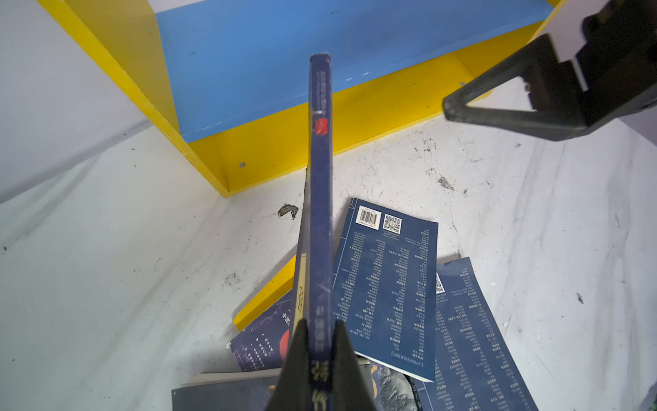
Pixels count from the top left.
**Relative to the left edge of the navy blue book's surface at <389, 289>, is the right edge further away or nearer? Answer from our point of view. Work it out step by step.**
Normal (right, down, forward): [0.10, -0.55, -0.83]
Result: further away

